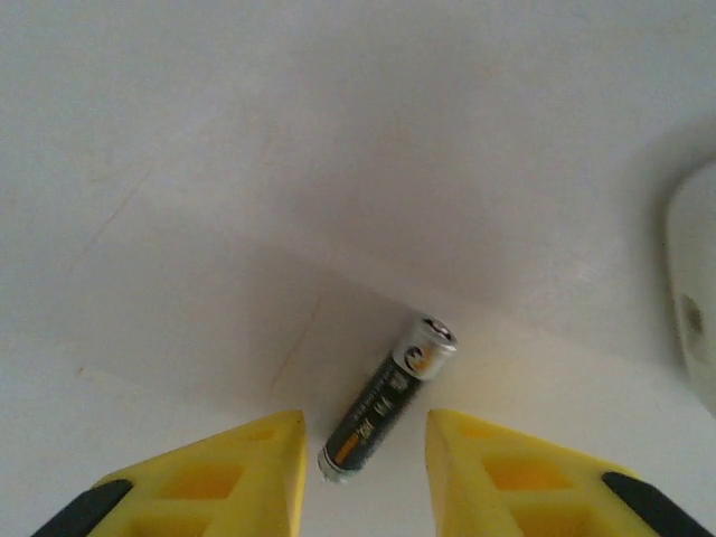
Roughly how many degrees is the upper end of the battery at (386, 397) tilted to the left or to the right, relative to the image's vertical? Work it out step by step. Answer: Ends: upper (441, 322); lower (326, 478)
Result: 37° to the right
